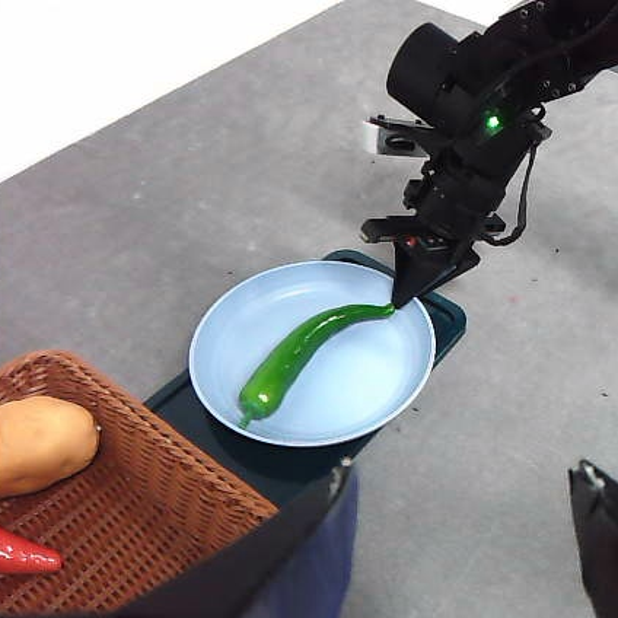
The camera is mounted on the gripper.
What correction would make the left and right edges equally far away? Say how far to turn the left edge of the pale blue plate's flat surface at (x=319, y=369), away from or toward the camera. Turn it 6 degrees toward the camera.
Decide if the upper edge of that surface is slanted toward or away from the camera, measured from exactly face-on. Away.
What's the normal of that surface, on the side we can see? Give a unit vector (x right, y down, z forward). x=-0.09, y=-0.66, z=-0.74
